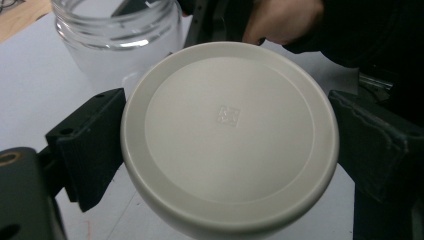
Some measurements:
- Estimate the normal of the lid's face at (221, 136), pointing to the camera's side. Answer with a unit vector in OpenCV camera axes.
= x=0.00, y=-0.45, z=-0.89
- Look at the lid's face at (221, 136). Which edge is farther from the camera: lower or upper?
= Upper
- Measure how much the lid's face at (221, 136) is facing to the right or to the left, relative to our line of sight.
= 2 degrees right
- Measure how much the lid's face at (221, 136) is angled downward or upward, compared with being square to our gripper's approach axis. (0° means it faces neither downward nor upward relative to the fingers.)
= 44 degrees up
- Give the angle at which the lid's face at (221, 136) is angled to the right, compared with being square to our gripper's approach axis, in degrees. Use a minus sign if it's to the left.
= 0
